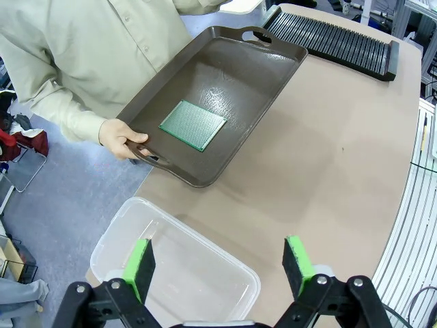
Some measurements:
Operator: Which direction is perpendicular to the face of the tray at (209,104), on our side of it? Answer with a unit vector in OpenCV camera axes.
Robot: (-0.24, -0.39, -0.89)
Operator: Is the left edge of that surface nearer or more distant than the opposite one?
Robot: more distant
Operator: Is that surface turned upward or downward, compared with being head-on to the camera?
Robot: upward
